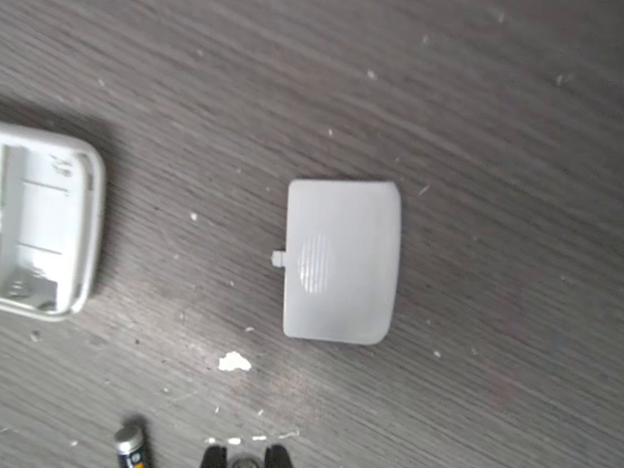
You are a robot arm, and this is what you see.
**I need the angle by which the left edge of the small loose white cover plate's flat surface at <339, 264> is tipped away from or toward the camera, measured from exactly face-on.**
4° toward the camera

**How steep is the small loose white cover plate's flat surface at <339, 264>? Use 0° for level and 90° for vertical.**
4°

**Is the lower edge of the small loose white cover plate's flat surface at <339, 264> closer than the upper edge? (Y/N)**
N

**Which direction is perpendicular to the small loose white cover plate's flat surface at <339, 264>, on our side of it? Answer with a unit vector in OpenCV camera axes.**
x=0.00, y=0.16, z=-0.99

